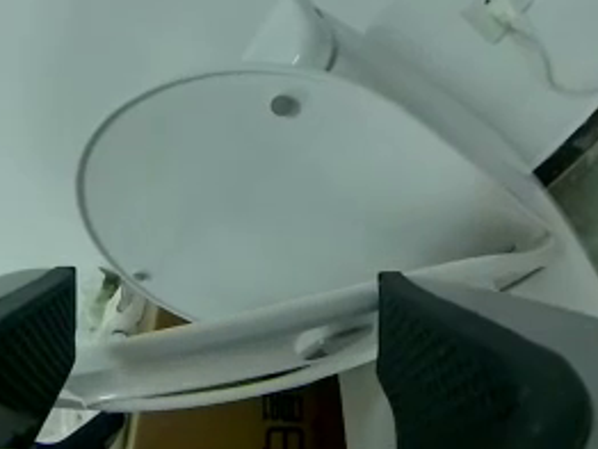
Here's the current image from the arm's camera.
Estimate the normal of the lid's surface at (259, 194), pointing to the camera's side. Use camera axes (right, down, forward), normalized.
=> x=-0.01, y=0.77, z=-0.64
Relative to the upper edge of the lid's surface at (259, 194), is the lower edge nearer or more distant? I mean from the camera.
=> more distant
